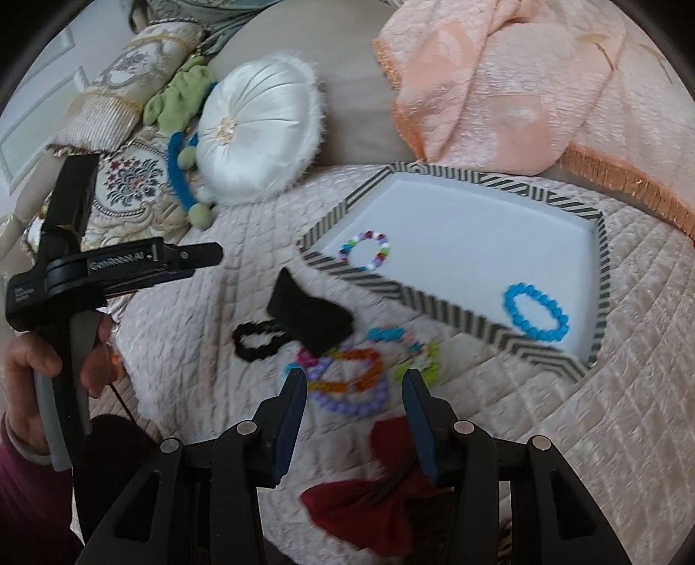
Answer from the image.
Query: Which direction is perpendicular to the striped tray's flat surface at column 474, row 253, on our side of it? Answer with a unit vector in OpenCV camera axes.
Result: x=-0.29, y=-0.67, z=-0.69
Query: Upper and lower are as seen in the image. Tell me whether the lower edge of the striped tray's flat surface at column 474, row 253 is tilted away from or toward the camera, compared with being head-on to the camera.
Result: Toward the camera.
